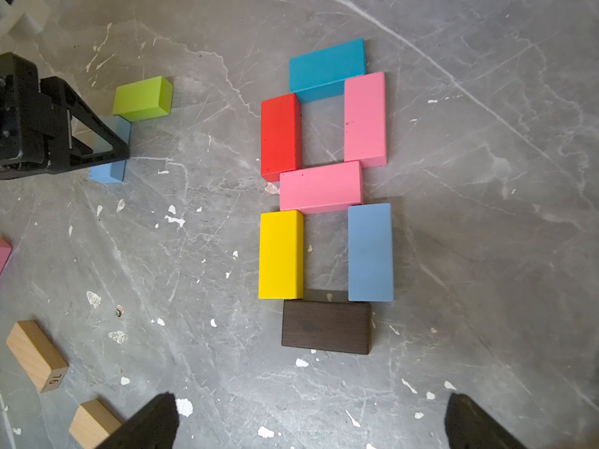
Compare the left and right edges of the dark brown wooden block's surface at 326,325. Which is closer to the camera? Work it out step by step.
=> Normal (right, down, forward): x=-0.32, y=-0.24, z=-0.92
Result: the right edge
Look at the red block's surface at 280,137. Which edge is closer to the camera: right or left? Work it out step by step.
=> Normal (right, down, forward): x=-0.33, y=-0.21, z=-0.92
Result: the right edge
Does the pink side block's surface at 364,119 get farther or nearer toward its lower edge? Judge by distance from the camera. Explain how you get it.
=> Normal (right, down, forward): x=-0.32, y=-0.22, z=-0.92
Result: nearer
